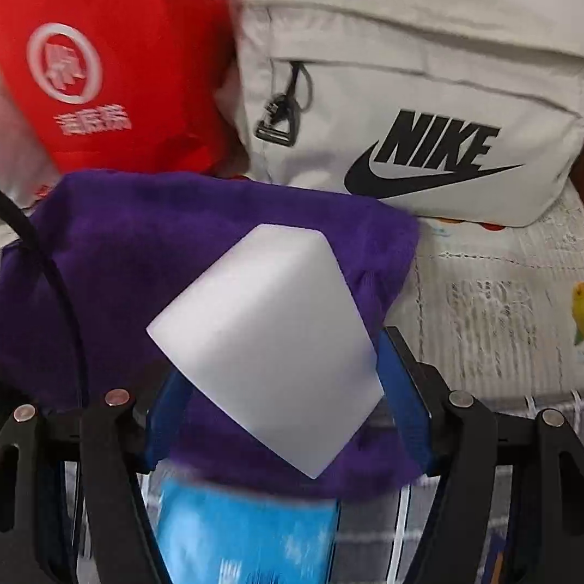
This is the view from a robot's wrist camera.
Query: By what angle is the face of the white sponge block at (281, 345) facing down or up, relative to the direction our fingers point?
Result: 6 degrees up
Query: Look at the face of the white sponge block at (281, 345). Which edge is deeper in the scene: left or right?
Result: right
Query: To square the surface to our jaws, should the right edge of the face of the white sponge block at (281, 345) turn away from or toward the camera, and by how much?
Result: turn it 30 degrees toward the camera
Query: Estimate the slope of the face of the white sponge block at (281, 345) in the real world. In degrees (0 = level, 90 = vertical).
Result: 54 degrees
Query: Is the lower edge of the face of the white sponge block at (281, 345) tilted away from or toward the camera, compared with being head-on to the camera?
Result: away
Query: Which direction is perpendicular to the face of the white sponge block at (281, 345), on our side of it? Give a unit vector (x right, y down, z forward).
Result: [0.51, 0.25, -0.82]
